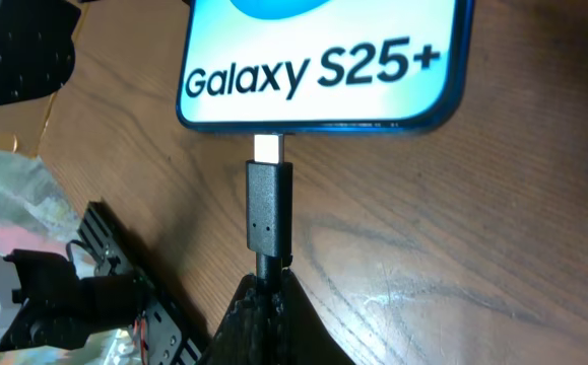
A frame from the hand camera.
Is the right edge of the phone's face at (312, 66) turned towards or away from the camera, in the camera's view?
towards the camera
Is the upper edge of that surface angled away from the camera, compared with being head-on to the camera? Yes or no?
yes
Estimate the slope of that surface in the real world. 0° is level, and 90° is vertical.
4°
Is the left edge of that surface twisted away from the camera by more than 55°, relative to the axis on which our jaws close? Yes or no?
no
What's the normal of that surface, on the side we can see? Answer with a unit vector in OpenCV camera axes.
[-0.50, -0.09, -0.86]
